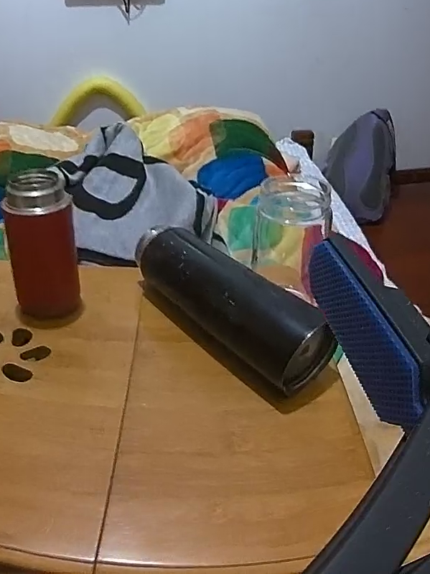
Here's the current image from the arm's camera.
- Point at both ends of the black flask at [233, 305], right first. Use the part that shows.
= [324, 369] and [143, 236]
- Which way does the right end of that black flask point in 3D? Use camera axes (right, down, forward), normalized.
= [0.62, 0.47, -0.63]
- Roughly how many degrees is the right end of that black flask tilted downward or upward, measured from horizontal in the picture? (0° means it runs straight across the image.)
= 36° downward.
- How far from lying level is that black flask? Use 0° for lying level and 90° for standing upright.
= 0°.
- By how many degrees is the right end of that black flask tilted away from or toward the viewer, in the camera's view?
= 39° toward the viewer.
